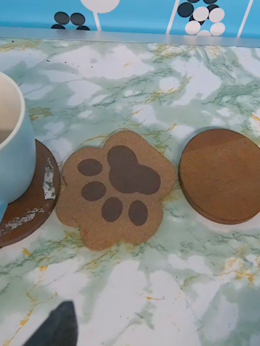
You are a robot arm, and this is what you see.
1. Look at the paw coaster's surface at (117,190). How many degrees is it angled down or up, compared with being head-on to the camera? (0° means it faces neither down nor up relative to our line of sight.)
up by 23°
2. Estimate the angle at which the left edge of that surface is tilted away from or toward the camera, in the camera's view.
0°
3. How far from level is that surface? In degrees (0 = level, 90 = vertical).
1°
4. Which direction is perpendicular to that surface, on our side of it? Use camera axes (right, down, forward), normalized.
(0.03, -0.43, -0.90)
